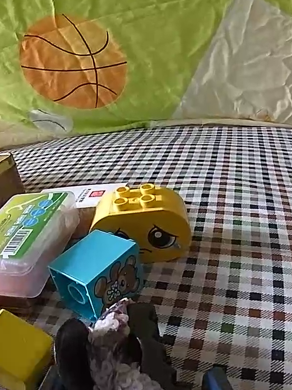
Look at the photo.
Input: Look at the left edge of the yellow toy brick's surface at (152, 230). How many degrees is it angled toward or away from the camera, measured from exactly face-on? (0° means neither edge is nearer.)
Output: toward the camera by 2 degrees
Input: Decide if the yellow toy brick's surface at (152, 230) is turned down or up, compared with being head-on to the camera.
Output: down
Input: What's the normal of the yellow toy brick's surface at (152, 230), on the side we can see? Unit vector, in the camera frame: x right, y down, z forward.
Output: [0.01, 0.41, -0.91]
